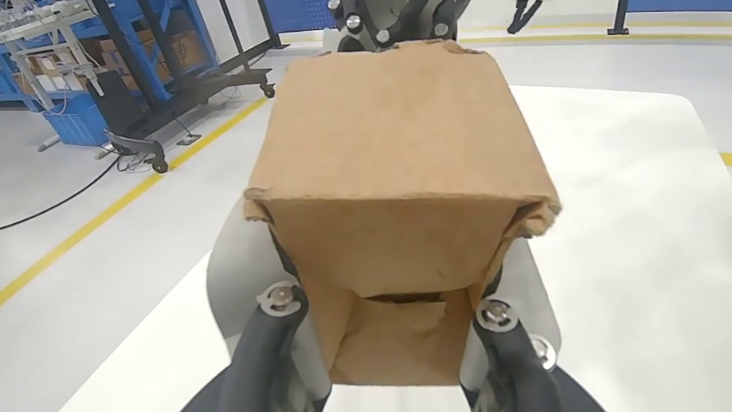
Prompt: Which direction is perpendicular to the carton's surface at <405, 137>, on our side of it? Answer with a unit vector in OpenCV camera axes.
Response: (-0.07, -0.68, -0.73)

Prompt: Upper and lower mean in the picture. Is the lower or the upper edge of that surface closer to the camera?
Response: The lower edge

